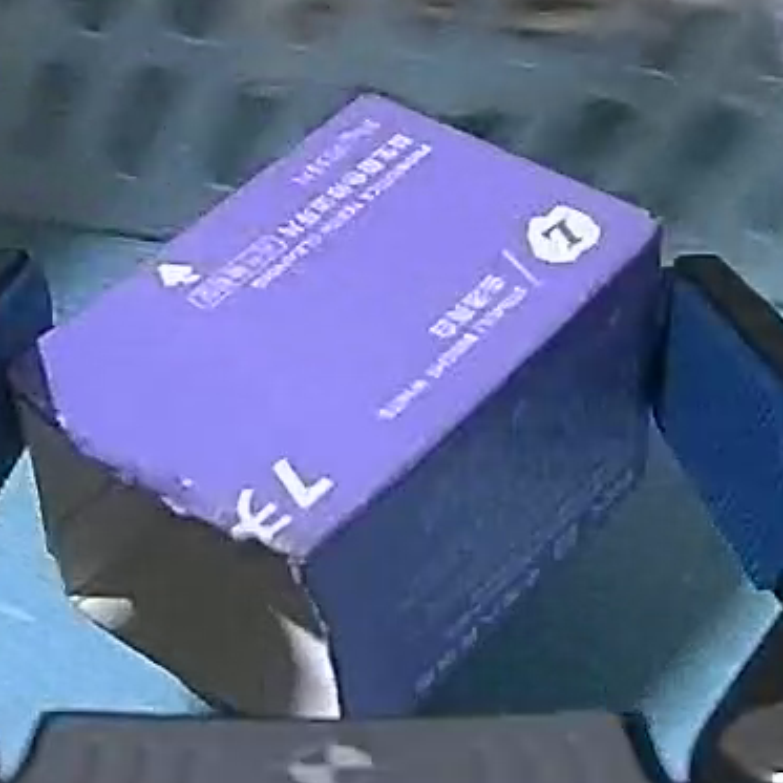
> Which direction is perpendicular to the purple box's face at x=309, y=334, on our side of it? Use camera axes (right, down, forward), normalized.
x=-0.07, y=-0.66, z=-0.74
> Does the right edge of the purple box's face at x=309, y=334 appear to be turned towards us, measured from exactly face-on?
Yes.
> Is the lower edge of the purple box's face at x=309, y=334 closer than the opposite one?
Yes.
